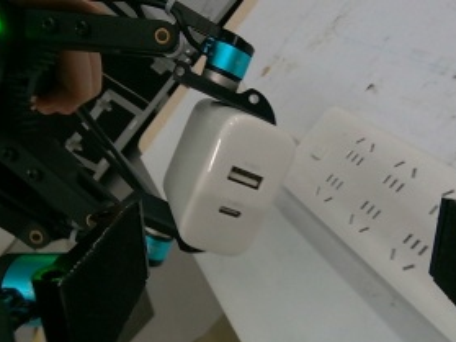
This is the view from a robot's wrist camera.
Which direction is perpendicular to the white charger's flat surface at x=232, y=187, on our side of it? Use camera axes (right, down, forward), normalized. [0.20, 0.31, -0.93]
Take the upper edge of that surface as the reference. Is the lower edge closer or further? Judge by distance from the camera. Further
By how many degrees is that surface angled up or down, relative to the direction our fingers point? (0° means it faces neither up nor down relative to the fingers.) 5 degrees down
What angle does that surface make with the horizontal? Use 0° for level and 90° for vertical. 72 degrees
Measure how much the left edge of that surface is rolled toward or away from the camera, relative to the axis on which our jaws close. 15 degrees toward the camera
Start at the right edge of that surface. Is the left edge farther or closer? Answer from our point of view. Closer
